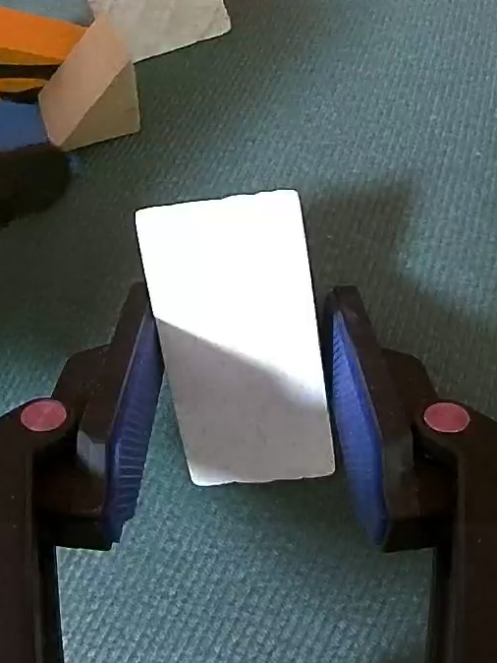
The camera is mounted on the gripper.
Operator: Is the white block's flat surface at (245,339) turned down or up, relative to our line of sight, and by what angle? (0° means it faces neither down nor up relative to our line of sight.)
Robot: 22 degrees down
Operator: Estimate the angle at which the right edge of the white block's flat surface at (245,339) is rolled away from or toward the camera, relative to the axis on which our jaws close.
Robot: 5 degrees toward the camera
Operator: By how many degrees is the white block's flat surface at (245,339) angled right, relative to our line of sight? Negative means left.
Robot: -5
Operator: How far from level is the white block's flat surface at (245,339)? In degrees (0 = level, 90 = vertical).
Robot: 44 degrees
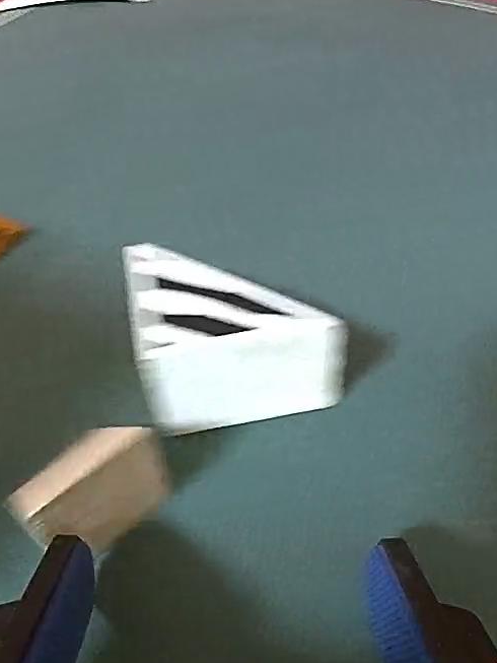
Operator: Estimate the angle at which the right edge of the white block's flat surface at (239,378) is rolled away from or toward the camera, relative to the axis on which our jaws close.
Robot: 9 degrees away from the camera
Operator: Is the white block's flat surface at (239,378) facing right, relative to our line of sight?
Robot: yes
